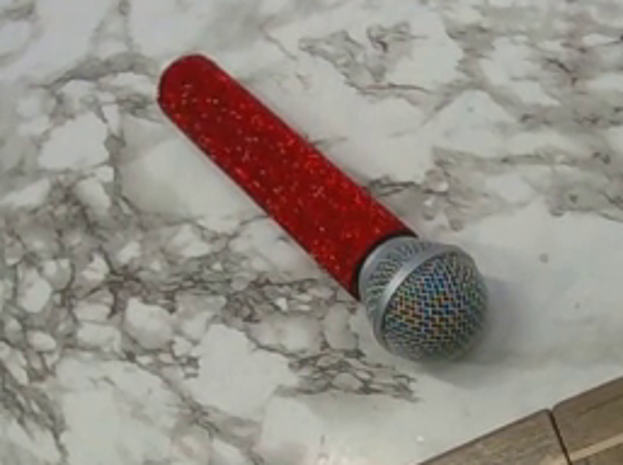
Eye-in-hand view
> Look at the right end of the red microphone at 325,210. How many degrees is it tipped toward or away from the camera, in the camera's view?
47° toward the camera
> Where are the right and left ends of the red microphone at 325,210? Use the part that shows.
472,348 and 169,64
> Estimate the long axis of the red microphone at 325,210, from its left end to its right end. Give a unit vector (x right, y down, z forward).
[0.52, 0.50, -0.69]
